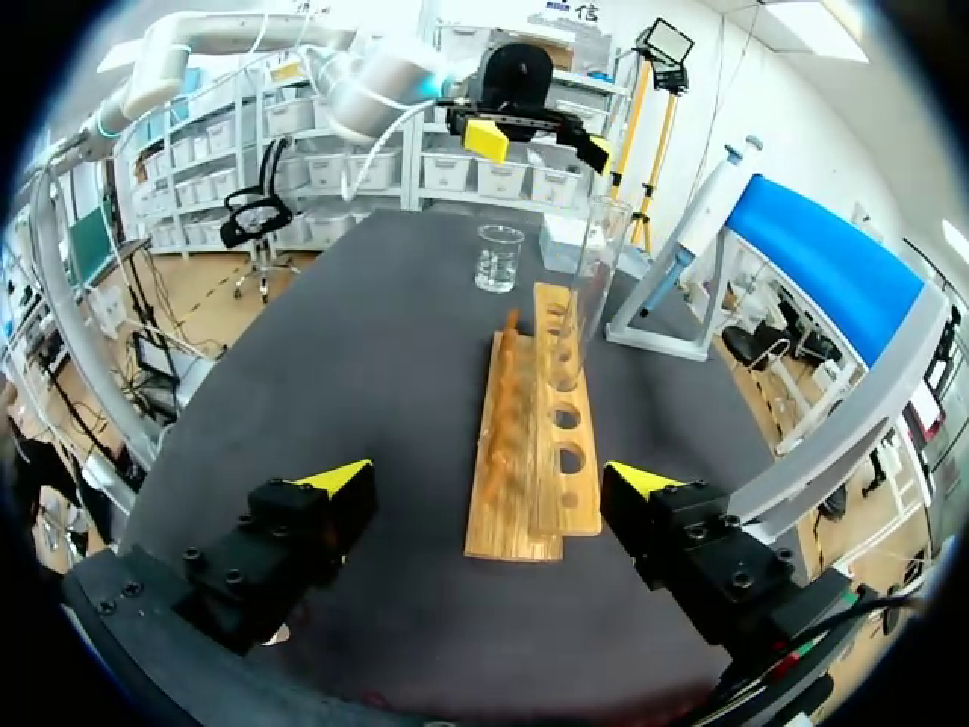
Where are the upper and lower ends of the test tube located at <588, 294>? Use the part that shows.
<614, 199> and <557, 389>
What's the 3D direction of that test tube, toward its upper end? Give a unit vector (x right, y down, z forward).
[0.06, -0.69, -0.72]
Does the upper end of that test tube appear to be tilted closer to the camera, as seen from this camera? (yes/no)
yes
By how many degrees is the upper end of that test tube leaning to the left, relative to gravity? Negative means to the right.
1
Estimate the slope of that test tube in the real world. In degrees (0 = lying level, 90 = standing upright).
86°
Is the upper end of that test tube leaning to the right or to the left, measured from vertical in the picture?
right
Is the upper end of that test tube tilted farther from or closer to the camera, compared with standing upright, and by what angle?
closer by 3°
